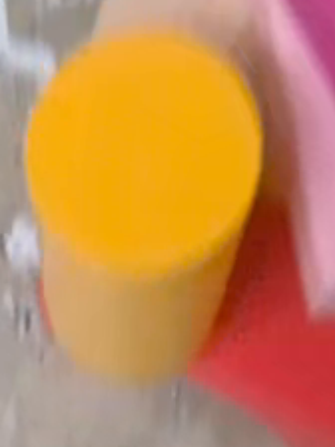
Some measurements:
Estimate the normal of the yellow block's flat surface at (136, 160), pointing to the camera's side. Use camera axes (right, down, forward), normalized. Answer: [0.03, -0.30, -0.95]
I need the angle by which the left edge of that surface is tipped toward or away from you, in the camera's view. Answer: 0°
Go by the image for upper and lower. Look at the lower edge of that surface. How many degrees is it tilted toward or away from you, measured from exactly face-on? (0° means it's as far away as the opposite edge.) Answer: Toward by 20°
